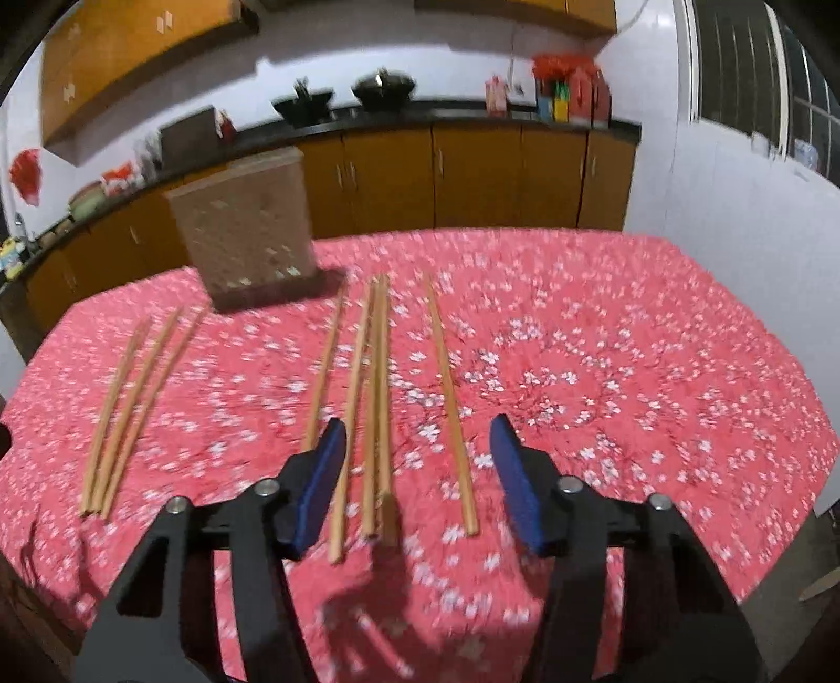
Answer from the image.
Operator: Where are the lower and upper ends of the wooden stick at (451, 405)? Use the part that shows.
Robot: (473, 535) and (427, 274)
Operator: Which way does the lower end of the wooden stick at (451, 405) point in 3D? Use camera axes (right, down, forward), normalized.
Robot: (0.07, 0.65, -0.76)
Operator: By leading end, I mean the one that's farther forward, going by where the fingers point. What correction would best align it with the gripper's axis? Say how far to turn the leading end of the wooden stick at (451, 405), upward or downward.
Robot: Turn it down by 26 degrees
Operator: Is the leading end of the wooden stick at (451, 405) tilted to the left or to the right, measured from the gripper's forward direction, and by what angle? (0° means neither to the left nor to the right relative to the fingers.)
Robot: Left by 5 degrees
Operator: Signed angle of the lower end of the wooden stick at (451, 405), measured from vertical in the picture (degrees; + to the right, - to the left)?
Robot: 10
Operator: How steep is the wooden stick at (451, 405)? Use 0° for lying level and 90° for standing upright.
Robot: 1 degree
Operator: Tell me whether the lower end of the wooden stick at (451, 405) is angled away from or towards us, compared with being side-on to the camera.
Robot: Towards
